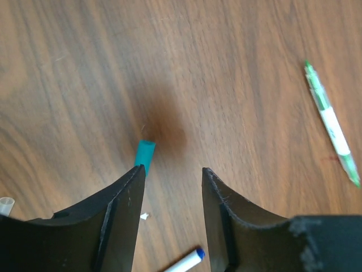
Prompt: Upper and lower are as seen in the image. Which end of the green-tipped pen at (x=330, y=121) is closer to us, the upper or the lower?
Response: Upper

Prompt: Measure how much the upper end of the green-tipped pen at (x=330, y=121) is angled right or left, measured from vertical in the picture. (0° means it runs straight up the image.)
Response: Left by 23 degrees

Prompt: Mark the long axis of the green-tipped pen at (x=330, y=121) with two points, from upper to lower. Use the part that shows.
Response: (x=304, y=61) and (x=358, y=187)

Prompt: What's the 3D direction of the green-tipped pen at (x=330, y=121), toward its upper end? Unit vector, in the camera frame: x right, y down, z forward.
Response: [-0.52, -0.82, -0.22]

